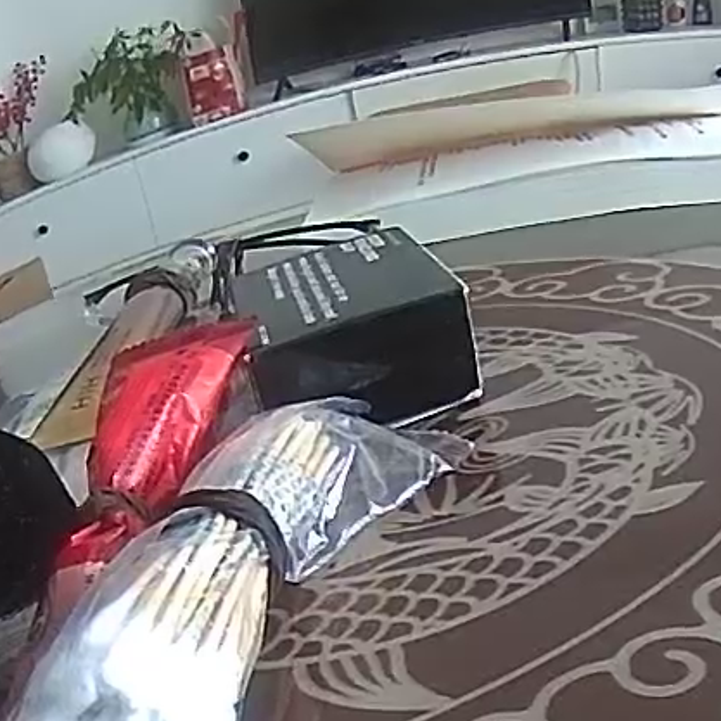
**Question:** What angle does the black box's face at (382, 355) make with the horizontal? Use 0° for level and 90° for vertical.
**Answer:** 89°

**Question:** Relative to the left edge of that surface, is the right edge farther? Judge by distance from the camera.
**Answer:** yes

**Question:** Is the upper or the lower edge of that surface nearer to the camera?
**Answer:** upper

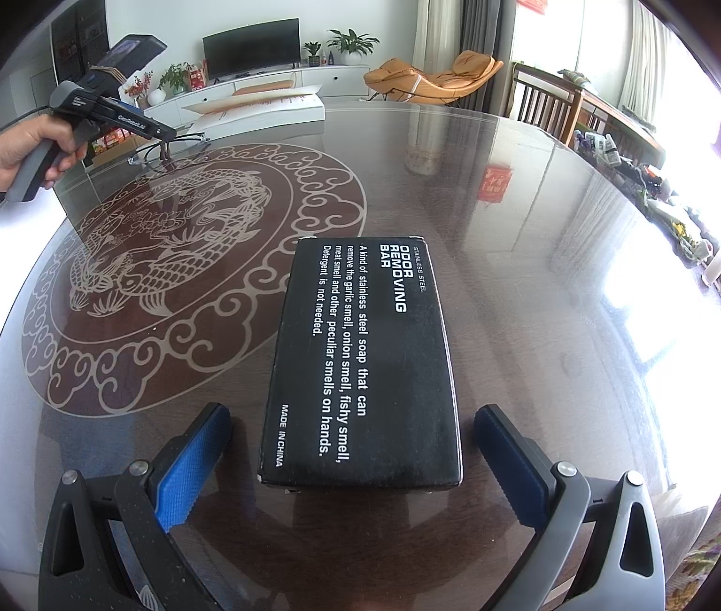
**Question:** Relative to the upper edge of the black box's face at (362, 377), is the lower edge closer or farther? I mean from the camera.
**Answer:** closer

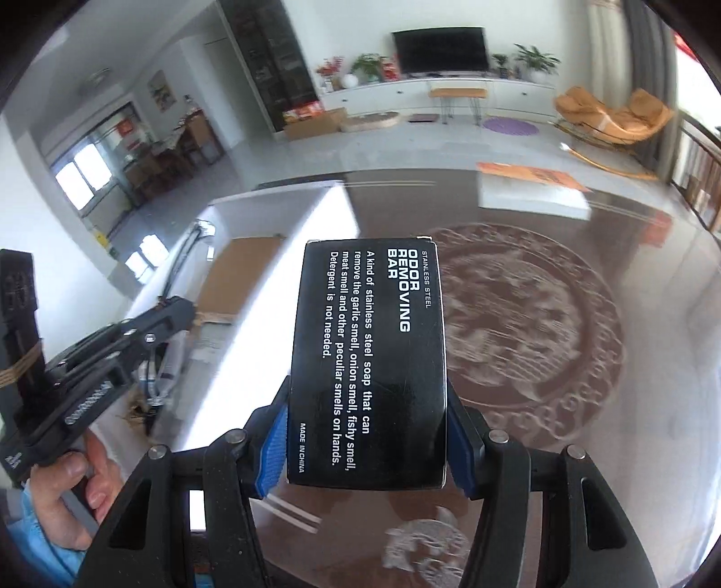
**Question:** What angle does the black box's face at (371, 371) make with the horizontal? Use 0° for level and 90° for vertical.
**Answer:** 21°

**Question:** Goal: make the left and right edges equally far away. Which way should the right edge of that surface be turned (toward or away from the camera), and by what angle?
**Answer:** turn it away from the camera by 1°

